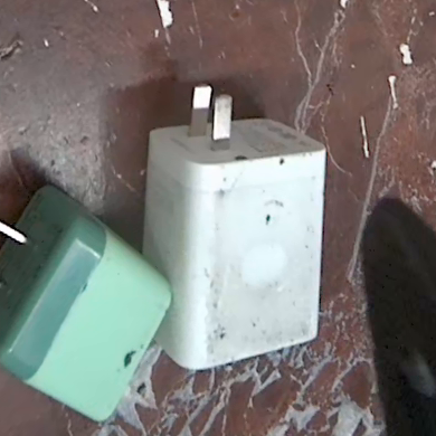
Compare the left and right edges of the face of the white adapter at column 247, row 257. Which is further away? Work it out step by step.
Normal (right, down, forward): [0.55, 0.37, -0.75]
Result: the right edge
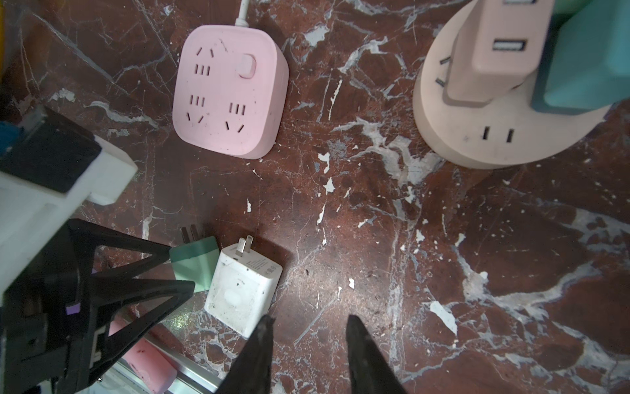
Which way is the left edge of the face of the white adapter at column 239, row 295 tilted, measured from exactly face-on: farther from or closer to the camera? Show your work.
Normal (right, down, forward): [-0.25, 0.03, -0.97]
Result: farther from the camera
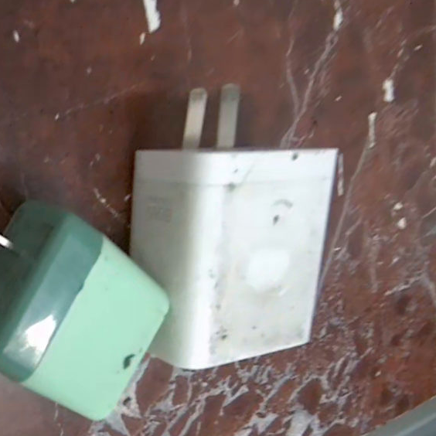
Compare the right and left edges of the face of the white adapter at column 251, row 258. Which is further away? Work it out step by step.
Normal (right, down, forward): [0.71, 0.15, -0.69]
Result: the right edge
